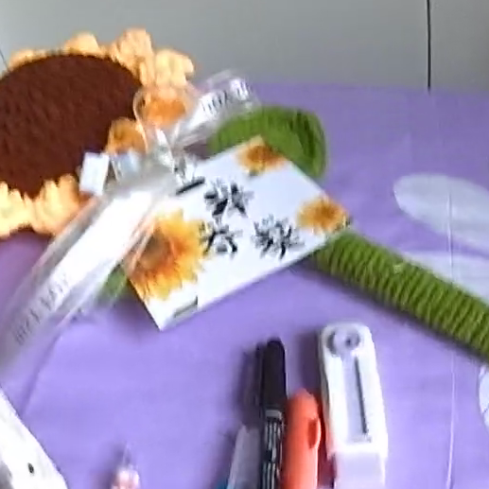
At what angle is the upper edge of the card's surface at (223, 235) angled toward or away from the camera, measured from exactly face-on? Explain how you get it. Normal (right, down, forward): x=-0.10, y=-0.67, z=-0.73
Result: 43° away
